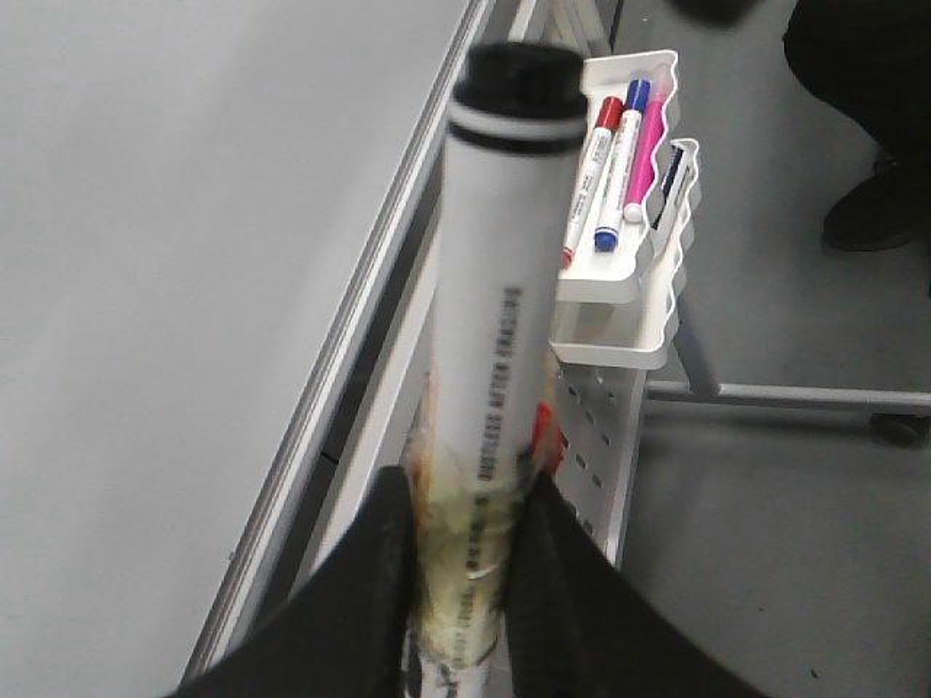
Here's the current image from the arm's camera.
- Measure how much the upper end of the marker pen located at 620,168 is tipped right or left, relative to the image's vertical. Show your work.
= Ends: upper 639,79; lower 602,251
Result: 12° right
